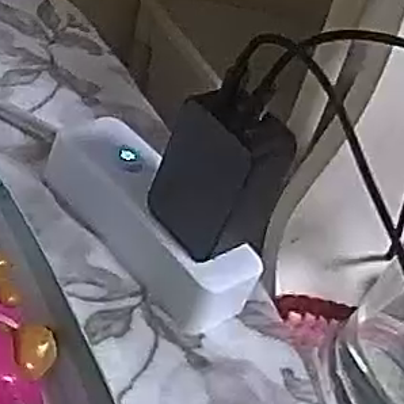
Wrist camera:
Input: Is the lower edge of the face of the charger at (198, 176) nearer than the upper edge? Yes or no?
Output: no
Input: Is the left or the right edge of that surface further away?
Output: left
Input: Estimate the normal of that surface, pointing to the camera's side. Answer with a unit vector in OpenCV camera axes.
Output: x=-0.62, y=0.27, z=-0.74
